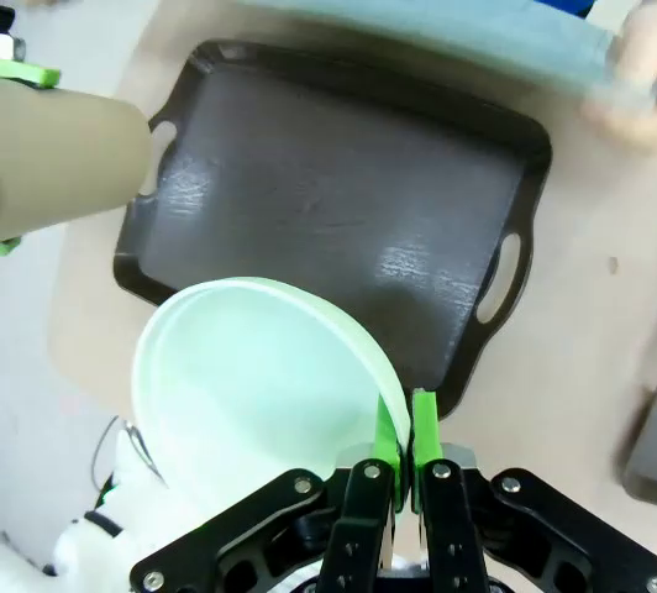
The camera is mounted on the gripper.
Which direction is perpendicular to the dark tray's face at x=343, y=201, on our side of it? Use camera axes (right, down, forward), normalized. x=-0.27, y=0.03, z=-0.96
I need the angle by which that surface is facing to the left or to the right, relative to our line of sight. To the left by 14 deg.
